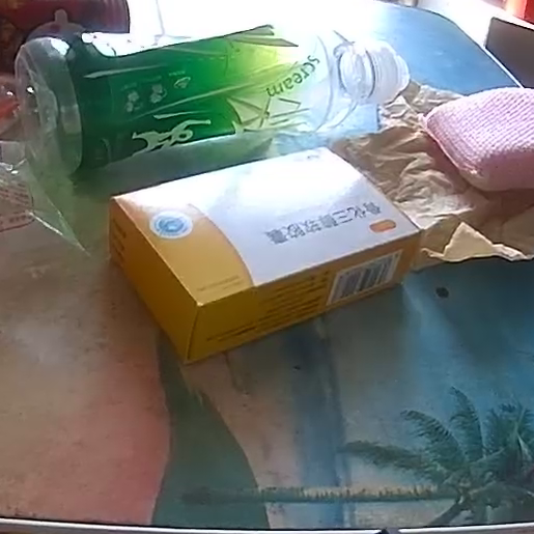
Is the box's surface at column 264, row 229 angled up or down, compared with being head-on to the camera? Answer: up
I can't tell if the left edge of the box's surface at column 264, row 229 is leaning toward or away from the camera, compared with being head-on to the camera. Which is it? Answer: toward
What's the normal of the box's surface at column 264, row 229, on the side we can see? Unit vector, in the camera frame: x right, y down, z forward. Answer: (0.17, -0.73, -0.67)
